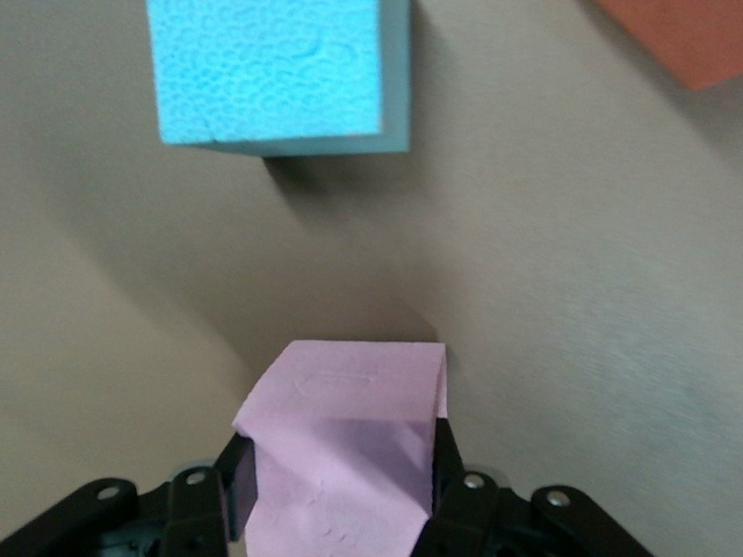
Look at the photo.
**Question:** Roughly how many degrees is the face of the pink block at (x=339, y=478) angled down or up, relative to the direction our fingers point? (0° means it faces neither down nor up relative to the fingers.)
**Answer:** Down by 9 deg.

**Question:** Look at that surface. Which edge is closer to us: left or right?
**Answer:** Right.

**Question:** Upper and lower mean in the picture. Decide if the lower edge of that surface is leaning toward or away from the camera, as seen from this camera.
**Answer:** Away.

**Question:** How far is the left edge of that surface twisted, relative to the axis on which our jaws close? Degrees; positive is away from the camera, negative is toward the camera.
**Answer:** 9

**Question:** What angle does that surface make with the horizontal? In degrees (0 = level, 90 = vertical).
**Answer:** 1 deg.

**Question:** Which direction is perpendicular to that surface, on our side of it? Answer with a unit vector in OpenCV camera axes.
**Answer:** [-0.17, 0.23, -0.96]

